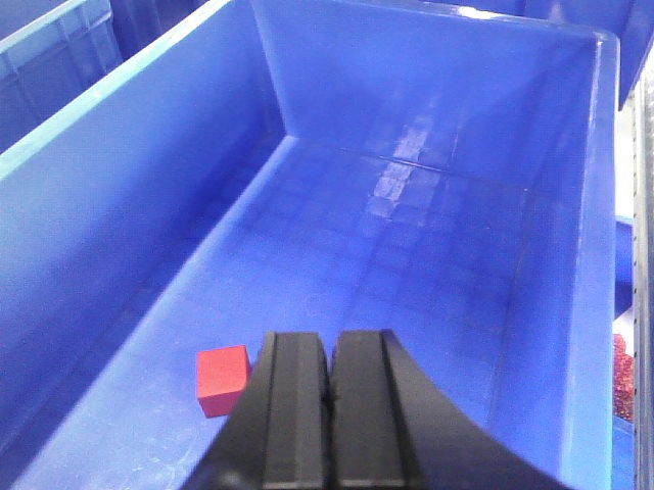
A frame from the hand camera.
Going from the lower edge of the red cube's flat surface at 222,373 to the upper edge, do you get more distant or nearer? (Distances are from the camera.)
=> more distant
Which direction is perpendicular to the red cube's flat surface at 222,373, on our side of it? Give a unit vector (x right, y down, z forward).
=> [0.00, -0.70, -0.72]
